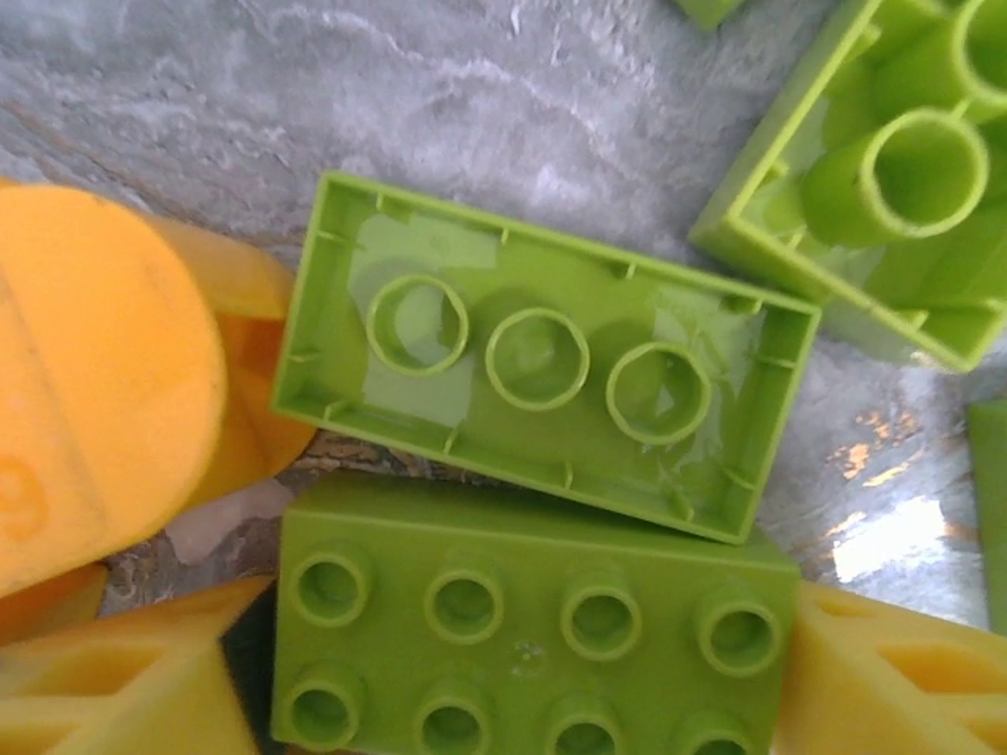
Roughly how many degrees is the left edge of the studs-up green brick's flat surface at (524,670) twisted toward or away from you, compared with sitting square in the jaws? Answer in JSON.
{"direction": "none", "degrees": 0}
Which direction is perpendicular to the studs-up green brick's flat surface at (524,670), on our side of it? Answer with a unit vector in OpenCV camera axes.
(-0.03, 0.06, -1.00)
